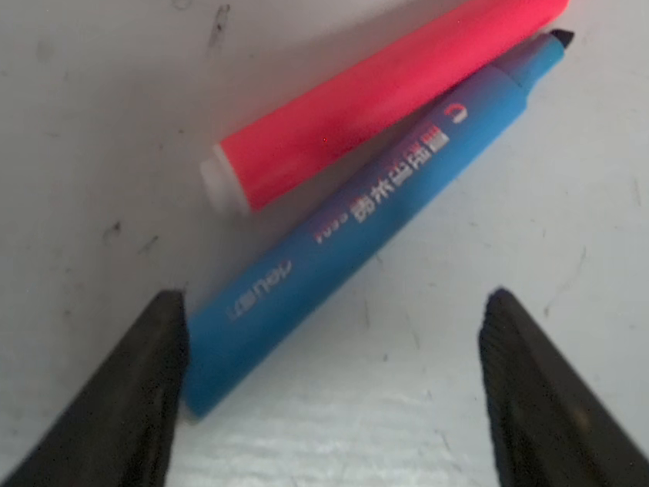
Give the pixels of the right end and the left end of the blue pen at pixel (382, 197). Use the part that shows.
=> (565, 26) and (176, 389)
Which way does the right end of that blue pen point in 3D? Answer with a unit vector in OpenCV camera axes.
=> x=0.78, y=-0.62, z=0.11
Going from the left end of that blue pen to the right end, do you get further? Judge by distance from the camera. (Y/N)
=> Y
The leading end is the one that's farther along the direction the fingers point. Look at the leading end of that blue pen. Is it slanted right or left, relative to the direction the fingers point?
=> right
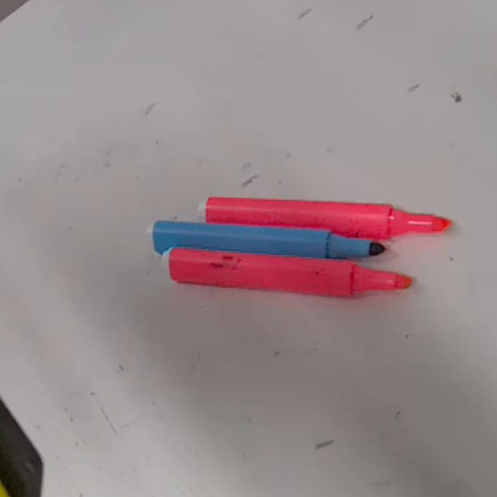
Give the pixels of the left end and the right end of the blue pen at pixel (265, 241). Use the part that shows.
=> (152, 233) and (383, 250)
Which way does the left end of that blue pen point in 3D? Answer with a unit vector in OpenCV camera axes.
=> x=-0.95, y=-0.08, z=0.30
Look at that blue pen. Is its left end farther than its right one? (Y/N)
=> Y
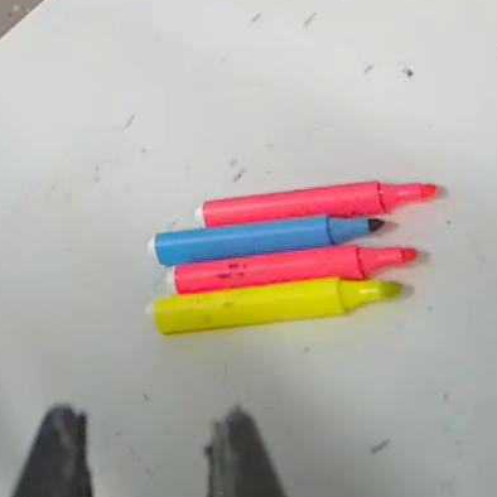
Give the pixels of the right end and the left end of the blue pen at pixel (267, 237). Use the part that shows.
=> (384, 224) and (153, 251)
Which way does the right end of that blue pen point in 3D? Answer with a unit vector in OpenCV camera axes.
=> x=0.95, y=-0.11, z=-0.31
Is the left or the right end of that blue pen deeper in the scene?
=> left
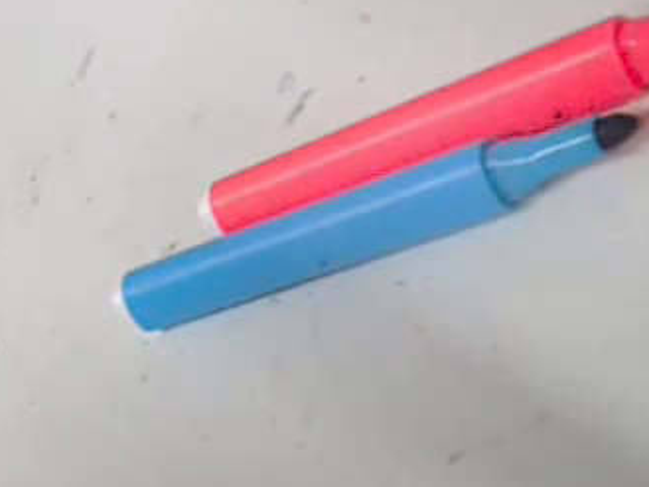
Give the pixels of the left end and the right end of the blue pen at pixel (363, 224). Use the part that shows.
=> (126, 311) and (636, 123)
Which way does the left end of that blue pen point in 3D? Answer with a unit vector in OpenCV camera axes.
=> x=-0.83, y=0.29, z=0.47
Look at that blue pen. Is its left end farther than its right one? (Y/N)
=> Y
